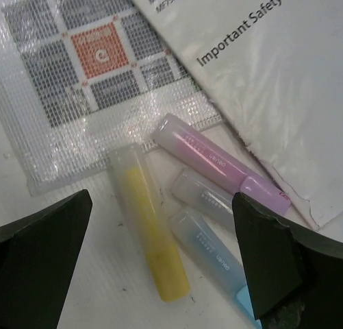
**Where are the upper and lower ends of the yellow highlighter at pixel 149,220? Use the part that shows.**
123,147 and 178,298

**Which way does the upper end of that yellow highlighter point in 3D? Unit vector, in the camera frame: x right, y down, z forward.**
x=-0.34, y=-0.94, z=0.03

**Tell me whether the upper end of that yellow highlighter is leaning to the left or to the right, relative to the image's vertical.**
To the left.

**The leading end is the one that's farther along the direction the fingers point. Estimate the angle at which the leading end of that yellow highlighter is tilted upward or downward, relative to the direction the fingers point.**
Upward by 38°.

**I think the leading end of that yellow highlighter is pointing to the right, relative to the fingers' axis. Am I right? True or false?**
False.

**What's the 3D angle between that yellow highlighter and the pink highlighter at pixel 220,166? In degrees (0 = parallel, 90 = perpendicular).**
37°.

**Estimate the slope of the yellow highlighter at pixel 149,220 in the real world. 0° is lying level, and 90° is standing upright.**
5°.

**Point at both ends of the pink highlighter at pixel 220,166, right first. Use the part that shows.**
287,210 and 158,124

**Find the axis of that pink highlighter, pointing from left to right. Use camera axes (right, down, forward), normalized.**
x=0.84, y=0.54, z=0.06

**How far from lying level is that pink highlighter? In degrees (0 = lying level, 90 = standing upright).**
1°.

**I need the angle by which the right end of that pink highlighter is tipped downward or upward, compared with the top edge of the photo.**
Downward by 34°.

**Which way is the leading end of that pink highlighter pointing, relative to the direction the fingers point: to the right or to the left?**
To the left.

